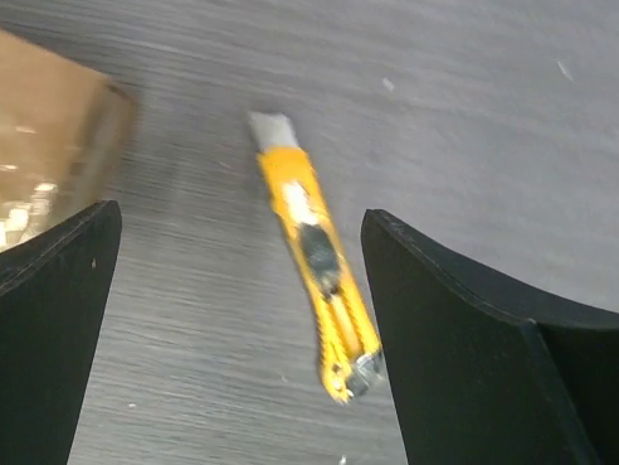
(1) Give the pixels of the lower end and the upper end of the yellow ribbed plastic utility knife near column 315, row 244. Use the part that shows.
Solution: column 369, row 395 and column 266, row 107
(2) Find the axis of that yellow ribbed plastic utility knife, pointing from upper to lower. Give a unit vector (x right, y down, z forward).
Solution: [0.33, 0.92, 0.21]
